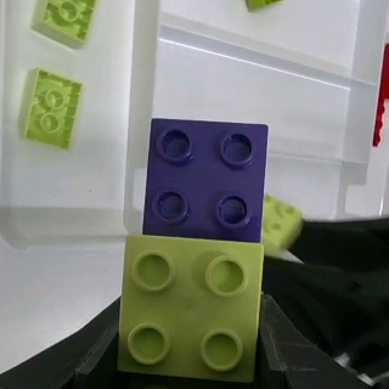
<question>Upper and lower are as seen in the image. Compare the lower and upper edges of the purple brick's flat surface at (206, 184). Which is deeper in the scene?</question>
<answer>upper</answer>
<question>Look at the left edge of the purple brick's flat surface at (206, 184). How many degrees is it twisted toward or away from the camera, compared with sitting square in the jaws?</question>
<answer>1 deg away</answer>
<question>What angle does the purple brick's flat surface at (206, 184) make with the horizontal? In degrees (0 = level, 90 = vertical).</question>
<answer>41 deg</answer>
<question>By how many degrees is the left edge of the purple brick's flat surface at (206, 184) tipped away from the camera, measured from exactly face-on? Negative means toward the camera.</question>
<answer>1</answer>
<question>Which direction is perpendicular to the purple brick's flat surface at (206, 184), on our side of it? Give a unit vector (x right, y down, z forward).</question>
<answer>[-0.05, -0.20, -0.98]</answer>
